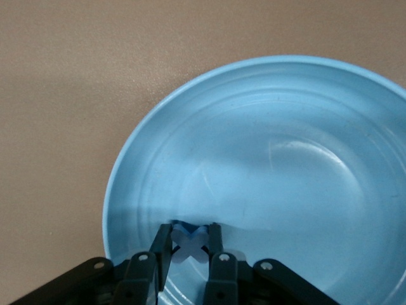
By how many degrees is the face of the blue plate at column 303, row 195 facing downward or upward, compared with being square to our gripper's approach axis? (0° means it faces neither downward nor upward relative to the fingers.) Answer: Down by 6 degrees
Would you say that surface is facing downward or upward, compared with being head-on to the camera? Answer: Down
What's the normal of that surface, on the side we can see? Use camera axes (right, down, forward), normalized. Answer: x=-0.12, y=0.17, z=-0.98
